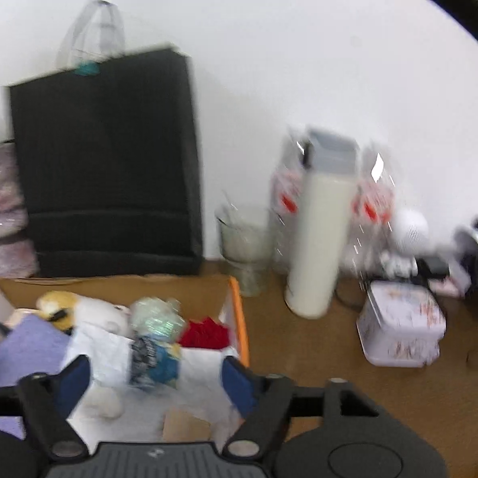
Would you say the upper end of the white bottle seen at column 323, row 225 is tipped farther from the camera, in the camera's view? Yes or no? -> No.
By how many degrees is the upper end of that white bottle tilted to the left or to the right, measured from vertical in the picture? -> 9 deg right.
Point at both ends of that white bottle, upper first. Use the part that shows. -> column 332, row 132 and column 304, row 317
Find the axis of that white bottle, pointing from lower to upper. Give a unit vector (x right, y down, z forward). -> x=0.03, y=-0.88, z=-0.47
